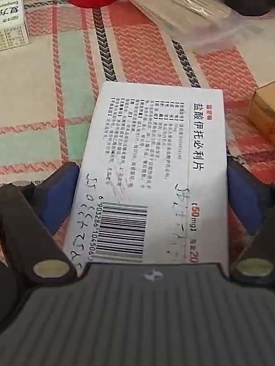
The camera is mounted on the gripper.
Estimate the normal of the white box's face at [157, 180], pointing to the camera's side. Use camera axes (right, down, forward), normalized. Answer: [-0.03, -0.40, -0.91]
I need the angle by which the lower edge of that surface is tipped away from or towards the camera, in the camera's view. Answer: 24° towards
